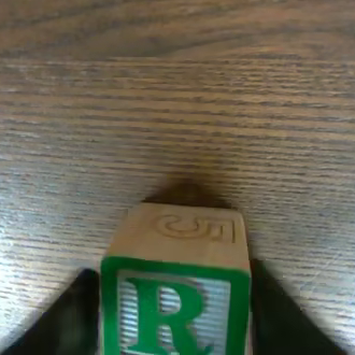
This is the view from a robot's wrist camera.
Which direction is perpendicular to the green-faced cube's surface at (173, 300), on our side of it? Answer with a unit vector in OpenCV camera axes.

(-0.11, 0.25, -0.96)

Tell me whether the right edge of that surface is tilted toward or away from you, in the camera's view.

Toward me.

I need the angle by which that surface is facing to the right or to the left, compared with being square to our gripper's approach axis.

To the left by 9°.

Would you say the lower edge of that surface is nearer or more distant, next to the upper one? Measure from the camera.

More distant.

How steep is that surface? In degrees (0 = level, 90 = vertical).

2°.

